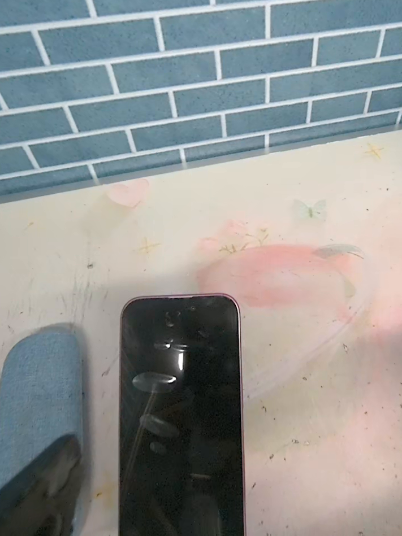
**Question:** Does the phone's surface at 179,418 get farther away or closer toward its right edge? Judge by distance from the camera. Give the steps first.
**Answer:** Normal (right, down, forward): x=-0.12, y=-0.05, z=-0.99
Result: Closer

